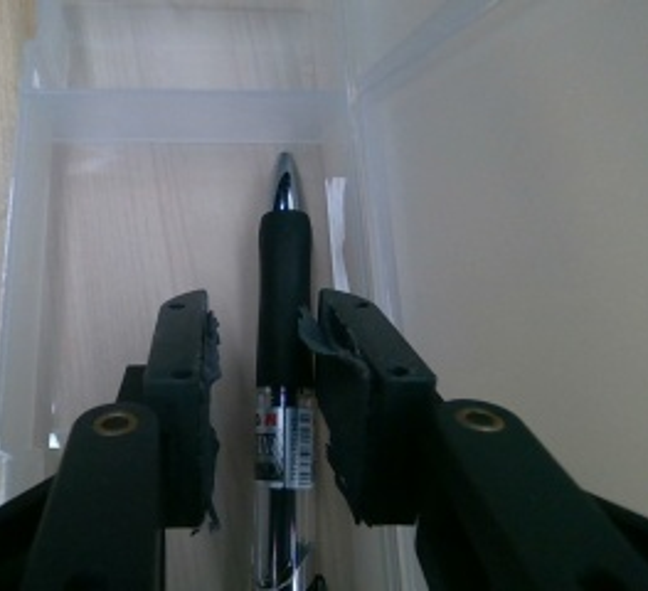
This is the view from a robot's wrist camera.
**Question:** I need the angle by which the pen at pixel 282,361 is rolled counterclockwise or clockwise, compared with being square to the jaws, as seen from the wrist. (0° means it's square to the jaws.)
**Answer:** 2 degrees CW.

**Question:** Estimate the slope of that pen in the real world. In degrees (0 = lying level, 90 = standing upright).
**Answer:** 1 degree.

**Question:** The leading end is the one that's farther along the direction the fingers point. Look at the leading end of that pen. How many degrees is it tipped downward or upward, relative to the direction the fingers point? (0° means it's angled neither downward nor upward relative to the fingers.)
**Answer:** 59 degrees up.

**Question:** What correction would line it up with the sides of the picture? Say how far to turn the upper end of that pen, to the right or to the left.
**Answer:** 0 degrees.

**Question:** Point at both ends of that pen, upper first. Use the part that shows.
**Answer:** 283,153 and 281,588

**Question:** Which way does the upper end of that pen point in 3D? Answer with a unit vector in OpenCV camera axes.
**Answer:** x=-0.01, y=-0.97, z=0.23

